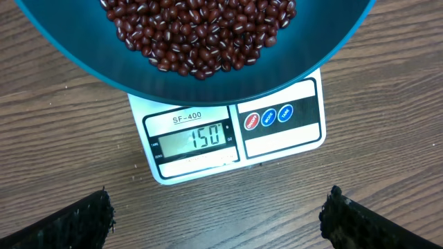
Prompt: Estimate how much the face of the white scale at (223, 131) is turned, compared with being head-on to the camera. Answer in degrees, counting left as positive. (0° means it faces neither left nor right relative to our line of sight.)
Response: -7

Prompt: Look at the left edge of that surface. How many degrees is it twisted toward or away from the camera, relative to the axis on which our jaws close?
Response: 6 deg toward.

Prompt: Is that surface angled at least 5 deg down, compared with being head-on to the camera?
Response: Yes.

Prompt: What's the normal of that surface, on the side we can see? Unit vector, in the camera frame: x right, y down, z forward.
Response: x=0.10, y=0.22, z=-0.97

